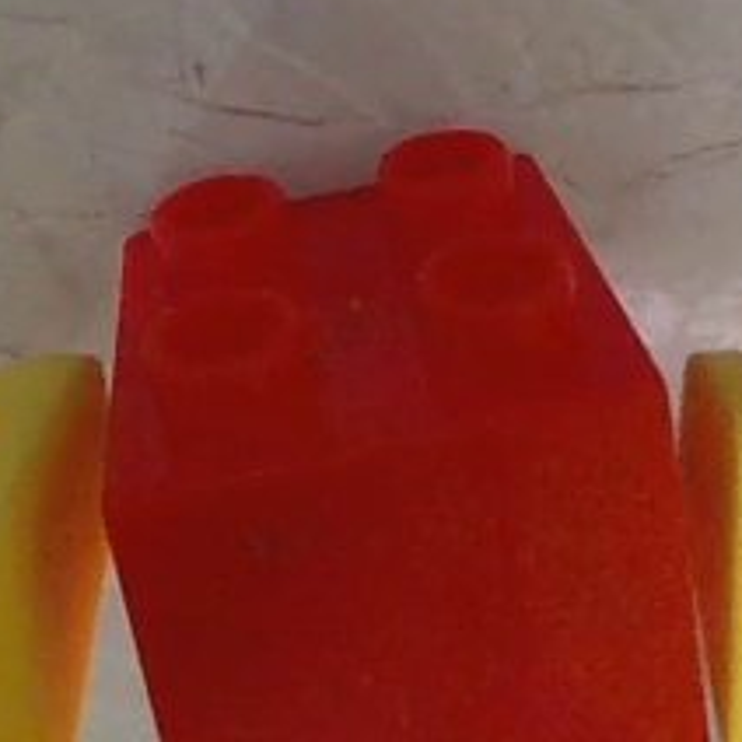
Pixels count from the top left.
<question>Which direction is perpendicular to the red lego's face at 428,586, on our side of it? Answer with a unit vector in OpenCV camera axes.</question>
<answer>[0.13, 0.52, -0.85]</answer>
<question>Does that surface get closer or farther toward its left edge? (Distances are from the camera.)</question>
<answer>Closer</answer>
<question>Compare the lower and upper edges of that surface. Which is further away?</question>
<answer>The lower edge</answer>
